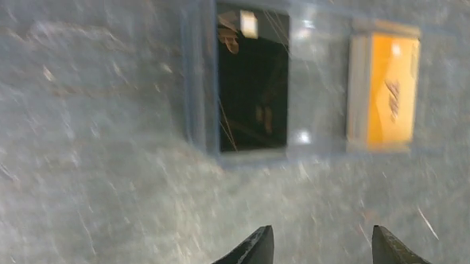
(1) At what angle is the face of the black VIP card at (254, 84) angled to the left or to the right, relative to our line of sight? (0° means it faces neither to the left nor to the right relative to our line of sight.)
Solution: To the right by 24 deg.
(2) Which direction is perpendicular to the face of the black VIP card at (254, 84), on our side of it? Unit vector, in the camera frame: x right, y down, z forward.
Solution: x=0.36, y=0.06, z=-0.93
